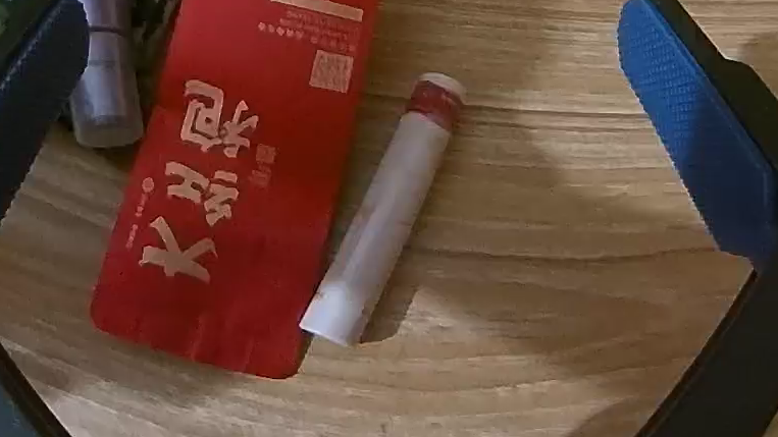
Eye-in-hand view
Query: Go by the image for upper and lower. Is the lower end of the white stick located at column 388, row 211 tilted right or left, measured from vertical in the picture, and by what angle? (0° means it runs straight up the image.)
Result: left by 25 deg
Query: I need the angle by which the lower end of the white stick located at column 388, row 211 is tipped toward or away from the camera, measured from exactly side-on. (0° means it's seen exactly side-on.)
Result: toward the camera by 16 deg
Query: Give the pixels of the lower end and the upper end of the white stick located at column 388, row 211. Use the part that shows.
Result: column 324, row 341 and column 447, row 76
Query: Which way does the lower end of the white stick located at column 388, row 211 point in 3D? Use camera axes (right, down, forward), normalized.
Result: x=-0.37, y=0.89, z=-0.25
